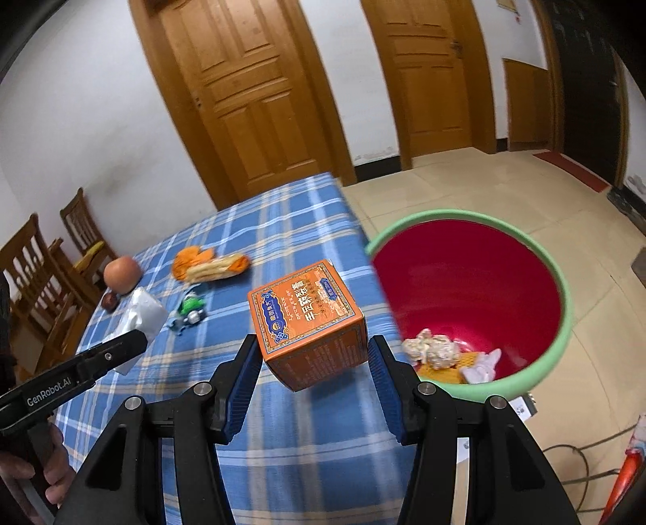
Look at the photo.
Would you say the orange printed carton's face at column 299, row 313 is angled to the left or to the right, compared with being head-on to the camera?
To the left.

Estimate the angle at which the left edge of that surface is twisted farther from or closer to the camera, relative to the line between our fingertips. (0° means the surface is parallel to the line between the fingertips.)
14 degrees farther from the camera.

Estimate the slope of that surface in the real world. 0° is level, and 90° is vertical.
6 degrees.

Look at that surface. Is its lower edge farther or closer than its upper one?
Closer.

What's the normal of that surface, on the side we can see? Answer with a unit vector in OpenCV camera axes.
[-0.22, -0.67, -0.71]

